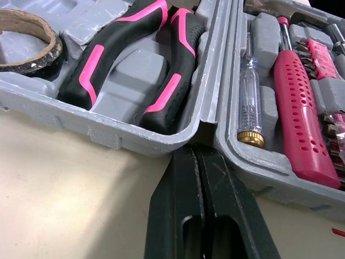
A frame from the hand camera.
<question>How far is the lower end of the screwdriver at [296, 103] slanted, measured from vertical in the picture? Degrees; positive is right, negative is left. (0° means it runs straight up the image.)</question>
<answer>12</answer>
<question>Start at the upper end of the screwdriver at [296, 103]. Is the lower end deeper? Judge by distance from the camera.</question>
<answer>No</answer>
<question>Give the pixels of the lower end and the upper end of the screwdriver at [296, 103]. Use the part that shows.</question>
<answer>[313, 189] and [278, 17]</answer>
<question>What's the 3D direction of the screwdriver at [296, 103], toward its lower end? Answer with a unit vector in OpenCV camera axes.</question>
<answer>x=-0.22, y=0.75, z=-0.62</answer>
